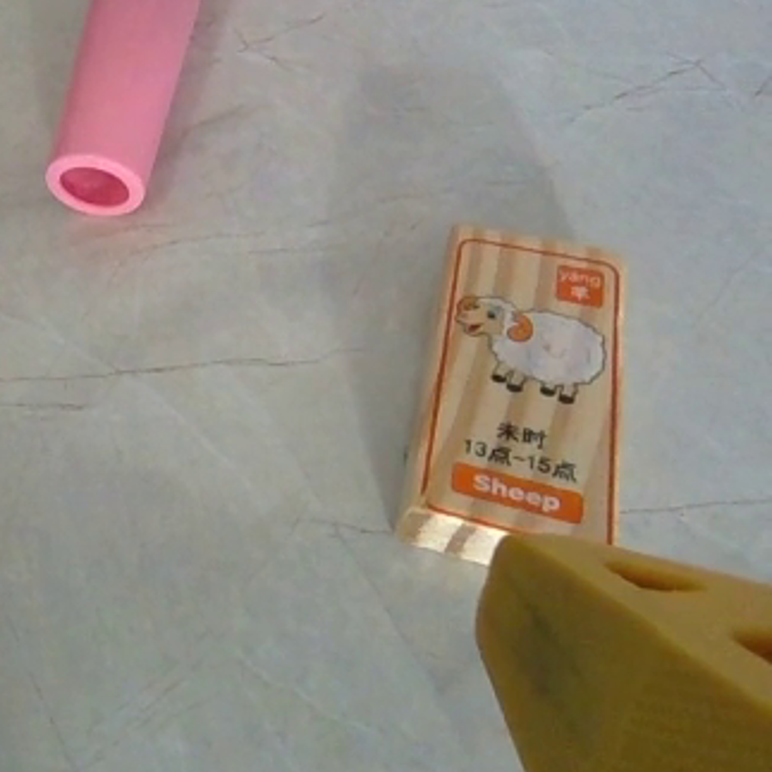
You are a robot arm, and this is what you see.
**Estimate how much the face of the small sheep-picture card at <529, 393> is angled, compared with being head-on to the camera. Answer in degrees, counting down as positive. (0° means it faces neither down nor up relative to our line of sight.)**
-31

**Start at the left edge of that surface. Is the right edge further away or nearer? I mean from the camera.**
Further away.

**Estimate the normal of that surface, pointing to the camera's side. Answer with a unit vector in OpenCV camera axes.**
(0.11, -0.50, -0.86)

